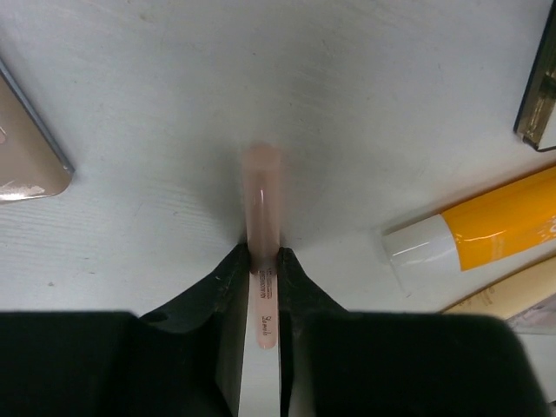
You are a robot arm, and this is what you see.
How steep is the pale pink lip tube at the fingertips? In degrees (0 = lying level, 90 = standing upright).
8 degrees

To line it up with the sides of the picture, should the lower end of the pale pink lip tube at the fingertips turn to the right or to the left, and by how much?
Turn it left by 2 degrees

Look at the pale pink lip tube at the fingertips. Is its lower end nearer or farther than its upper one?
Farther

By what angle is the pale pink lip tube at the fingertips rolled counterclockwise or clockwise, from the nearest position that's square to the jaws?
0 degrees

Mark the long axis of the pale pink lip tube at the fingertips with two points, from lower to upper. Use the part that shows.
column 267, row 348 and column 260, row 144

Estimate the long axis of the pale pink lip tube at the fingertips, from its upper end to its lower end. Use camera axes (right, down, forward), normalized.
[0.00, 0.80, 0.60]

